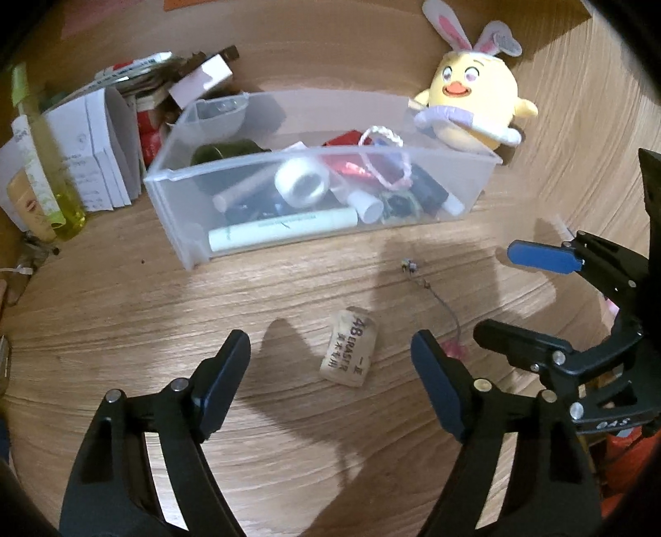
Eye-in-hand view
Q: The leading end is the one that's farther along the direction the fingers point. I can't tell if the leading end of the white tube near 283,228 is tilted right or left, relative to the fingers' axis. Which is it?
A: Right
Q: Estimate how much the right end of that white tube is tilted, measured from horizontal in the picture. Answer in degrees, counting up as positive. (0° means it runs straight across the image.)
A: 11
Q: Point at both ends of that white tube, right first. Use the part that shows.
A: 357,216 and 209,243
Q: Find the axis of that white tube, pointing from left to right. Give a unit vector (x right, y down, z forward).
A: x=0.94, y=-0.21, z=0.26
